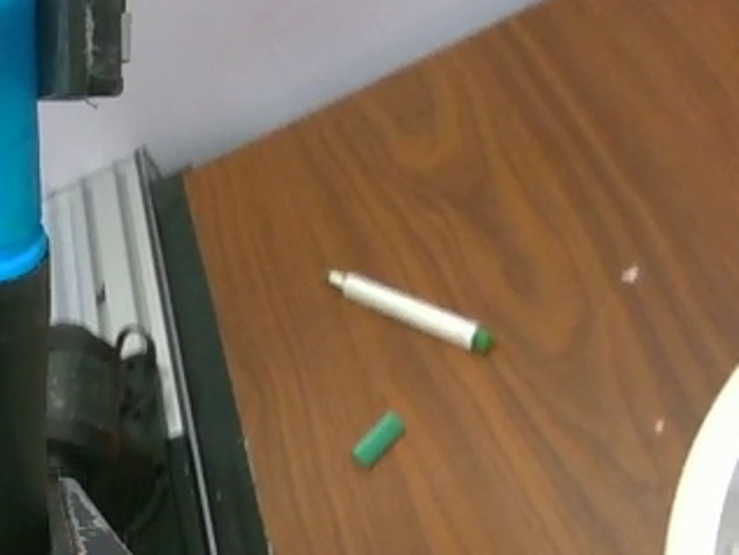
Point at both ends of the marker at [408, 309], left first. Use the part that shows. [328, 276] and [492, 344]
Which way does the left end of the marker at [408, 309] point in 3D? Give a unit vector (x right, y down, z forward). (-0.77, -0.34, 0.54)
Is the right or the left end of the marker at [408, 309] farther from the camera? left
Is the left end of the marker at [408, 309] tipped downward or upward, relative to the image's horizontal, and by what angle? 23 degrees up
